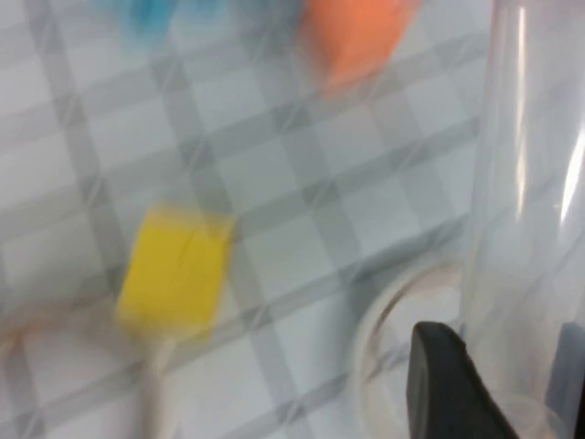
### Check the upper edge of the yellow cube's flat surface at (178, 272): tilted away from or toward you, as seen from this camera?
Away from me

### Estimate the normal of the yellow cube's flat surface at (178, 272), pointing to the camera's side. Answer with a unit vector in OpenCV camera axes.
(0.08, -0.30, -0.95)

